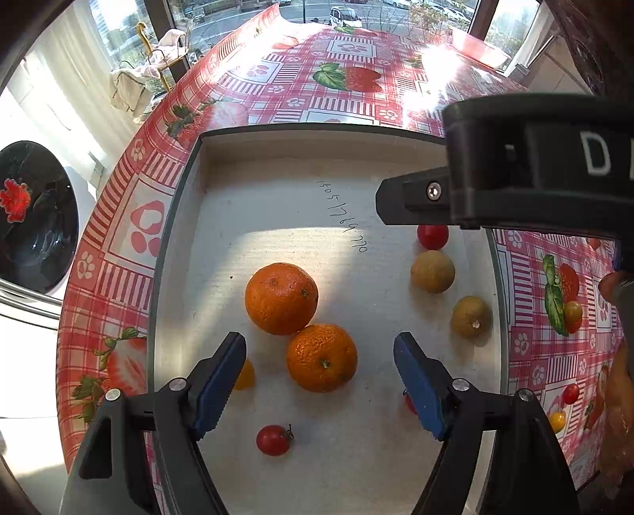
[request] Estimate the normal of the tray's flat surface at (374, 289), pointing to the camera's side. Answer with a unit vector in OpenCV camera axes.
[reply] (0.00, -0.33, -0.94)
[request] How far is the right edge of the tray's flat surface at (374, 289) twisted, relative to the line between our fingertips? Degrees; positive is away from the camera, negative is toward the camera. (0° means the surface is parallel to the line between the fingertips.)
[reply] 0
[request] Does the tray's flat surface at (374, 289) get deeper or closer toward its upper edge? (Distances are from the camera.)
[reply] deeper
